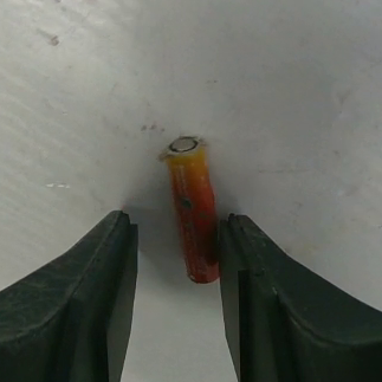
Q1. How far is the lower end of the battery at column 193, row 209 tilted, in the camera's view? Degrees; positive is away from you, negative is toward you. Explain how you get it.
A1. Ends: lower column 205, row 282; upper column 182, row 137
Axis, upper to lower (right, down, forward): (0.14, 0.89, 0.43)
Result: 28

